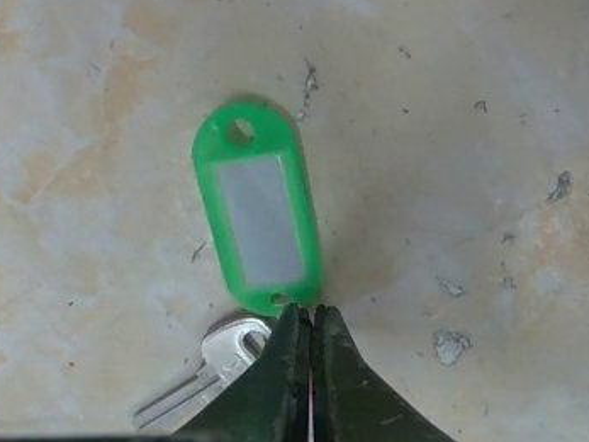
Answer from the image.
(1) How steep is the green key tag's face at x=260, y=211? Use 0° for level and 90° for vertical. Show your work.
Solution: Normal (right, down, forward): x=-0.25, y=0.37, z=-0.90
Up: x=-0.22, y=0.37, z=-0.90
Result: 2 degrees.
